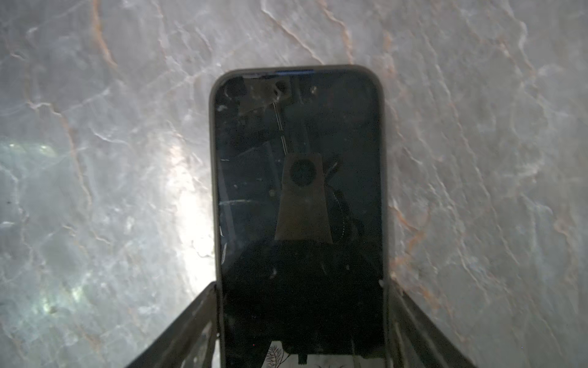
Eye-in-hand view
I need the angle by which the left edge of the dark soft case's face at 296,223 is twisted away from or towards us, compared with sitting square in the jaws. 1° towards.
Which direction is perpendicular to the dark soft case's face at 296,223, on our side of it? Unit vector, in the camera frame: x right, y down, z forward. x=-0.01, y=0.04, z=-1.00
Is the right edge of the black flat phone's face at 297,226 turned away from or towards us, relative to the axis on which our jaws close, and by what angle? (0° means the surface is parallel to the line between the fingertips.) 1° away.
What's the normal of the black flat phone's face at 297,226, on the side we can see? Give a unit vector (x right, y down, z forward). x=-0.01, y=0.04, z=-1.00
